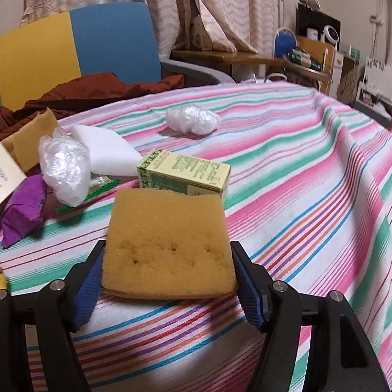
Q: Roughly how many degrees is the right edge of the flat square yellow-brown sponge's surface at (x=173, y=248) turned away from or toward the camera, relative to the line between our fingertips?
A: 2° toward the camera
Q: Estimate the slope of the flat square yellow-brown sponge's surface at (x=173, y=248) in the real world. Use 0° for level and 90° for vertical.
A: 14°
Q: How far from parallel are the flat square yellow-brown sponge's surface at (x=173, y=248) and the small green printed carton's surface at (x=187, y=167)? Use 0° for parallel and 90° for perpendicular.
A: 12°
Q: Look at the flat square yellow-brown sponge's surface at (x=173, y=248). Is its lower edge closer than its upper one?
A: yes
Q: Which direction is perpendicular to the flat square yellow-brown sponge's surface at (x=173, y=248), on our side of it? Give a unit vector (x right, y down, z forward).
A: x=0.08, y=-0.53, z=-0.84
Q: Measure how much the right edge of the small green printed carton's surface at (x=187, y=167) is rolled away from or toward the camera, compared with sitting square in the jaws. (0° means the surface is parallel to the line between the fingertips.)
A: 4° toward the camera
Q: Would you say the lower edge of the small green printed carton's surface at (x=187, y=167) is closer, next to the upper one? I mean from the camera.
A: yes
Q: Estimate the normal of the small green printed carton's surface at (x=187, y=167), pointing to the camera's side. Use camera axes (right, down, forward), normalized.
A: x=0.03, y=-0.69, z=-0.72
